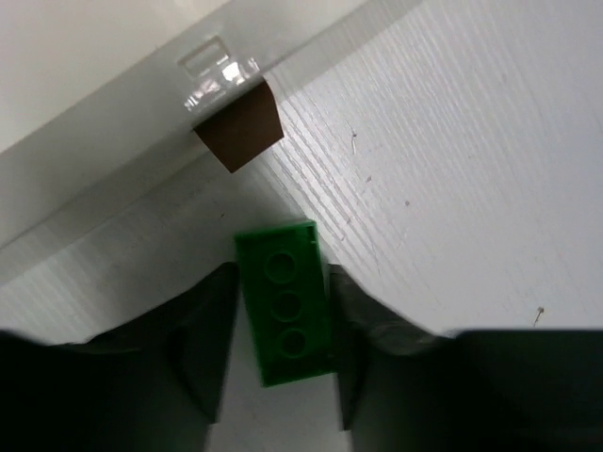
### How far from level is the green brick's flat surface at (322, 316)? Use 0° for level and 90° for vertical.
3 degrees

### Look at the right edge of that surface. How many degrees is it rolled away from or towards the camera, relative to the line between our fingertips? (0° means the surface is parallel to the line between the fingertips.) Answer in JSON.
{"direction": "away", "degrees": 7}

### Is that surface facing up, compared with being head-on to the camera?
no

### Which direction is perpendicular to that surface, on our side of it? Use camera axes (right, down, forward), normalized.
(0.13, 0.12, -0.98)

